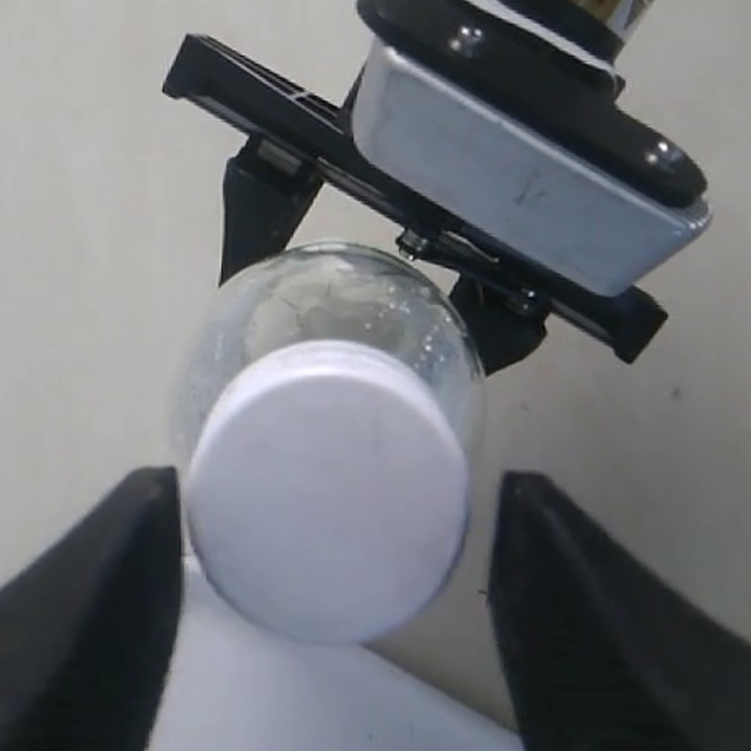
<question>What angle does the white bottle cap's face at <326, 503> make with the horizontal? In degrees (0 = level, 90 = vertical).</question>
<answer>12 degrees.</answer>
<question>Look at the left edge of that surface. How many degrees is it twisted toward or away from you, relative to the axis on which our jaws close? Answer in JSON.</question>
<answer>{"direction": "away", "degrees": 7}</answer>
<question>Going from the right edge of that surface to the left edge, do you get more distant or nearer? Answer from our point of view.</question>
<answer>More distant.</answer>
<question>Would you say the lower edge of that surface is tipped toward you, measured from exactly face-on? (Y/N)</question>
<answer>N</answer>
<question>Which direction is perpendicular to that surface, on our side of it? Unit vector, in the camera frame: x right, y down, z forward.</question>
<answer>x=-0.08, y=0.15, z=-0.99</answer>
